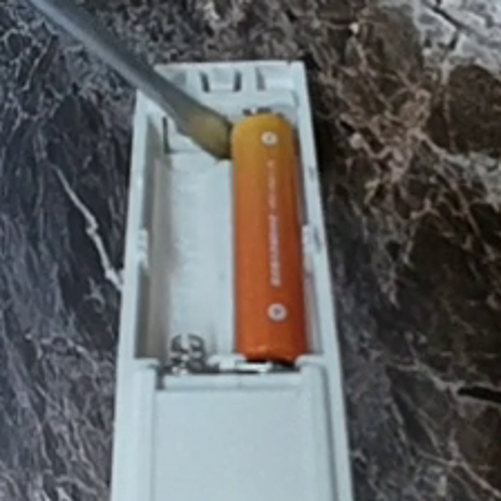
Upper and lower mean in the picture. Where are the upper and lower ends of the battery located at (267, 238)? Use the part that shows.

(265, 114) and (269, 361)

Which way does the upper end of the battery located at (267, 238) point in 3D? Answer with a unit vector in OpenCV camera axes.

x=0.00, y=-0.83, z=0.55

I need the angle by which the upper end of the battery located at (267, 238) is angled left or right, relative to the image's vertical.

1 degree left.

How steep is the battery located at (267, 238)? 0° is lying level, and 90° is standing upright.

33 degrees.

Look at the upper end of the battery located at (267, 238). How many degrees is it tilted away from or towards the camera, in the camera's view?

35 degrees away.

